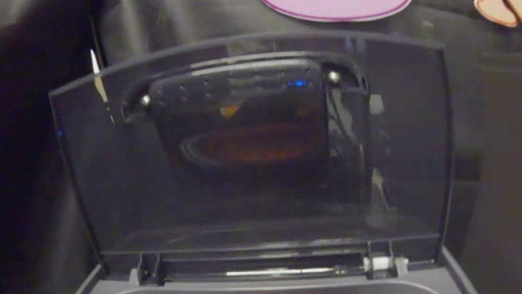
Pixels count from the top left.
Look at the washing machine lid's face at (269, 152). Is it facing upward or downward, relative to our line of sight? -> down
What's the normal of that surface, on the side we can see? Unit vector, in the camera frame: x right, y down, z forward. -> x=-0.05, y=0.16, z=-0.99
